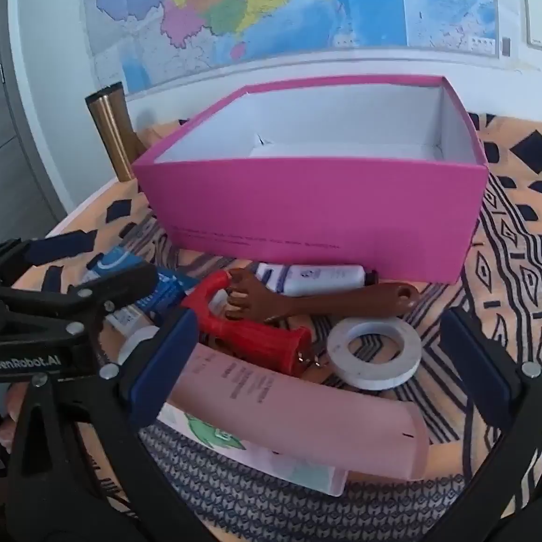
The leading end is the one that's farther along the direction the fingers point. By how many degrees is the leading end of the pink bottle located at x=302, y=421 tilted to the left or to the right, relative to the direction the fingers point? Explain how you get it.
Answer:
Ends: left x=181, y=371; right x=430, y=446
Axis, right to left (right, down, forward): (-0.91, -0.25, 0.33)
Fingers: (0.15, -0.40, 0.91)
Result: 74° left
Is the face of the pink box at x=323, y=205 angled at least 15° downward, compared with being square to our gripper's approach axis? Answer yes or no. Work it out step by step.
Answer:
Normal (right, down, forward): (-0.38, 0.75, -0.54)
Fingers: (0.15, -0.40, 0.91)
Result: yes
